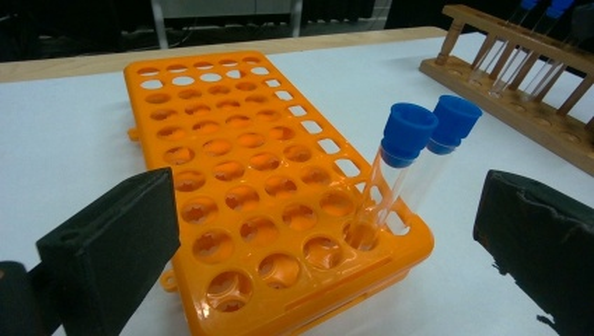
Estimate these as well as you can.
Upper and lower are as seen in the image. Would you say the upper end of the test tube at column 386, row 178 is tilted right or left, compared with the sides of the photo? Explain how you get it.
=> Ends: upper column 417, row 105; lower column 355, row 248
Result: right
